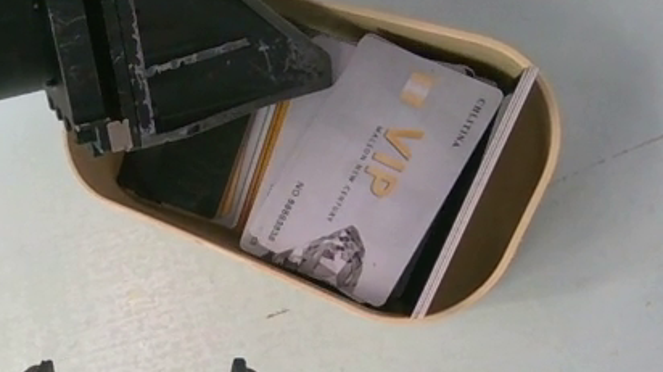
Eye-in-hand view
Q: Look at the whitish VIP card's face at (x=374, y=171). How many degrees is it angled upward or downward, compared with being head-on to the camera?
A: 8 degrees up.
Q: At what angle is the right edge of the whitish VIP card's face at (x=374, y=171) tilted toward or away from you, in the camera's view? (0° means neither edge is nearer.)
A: 10 degrees toward.
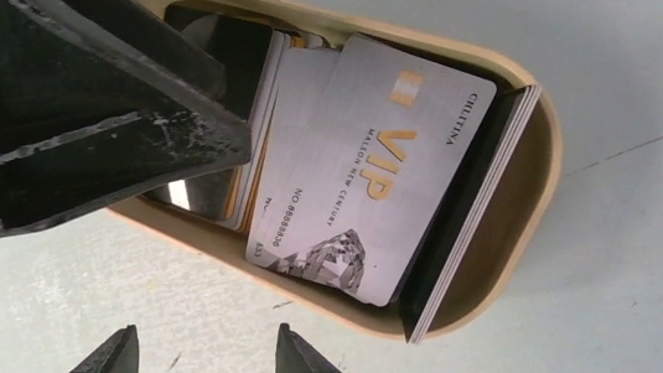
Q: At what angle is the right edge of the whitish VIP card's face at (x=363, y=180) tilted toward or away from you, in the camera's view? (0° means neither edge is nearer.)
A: 11 degrees toward.
